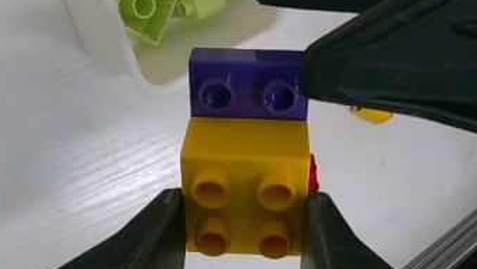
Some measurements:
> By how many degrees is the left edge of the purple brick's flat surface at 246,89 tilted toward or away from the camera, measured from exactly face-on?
Away from the camera by 4°.
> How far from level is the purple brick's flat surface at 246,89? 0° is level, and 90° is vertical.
45°.
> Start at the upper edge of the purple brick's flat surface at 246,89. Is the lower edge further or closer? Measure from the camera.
Further.
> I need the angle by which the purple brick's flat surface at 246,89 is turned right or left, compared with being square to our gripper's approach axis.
Left by 4°.
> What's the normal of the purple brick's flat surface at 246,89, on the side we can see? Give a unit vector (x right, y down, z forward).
x=-0.09, y=0.36, z=-0.93
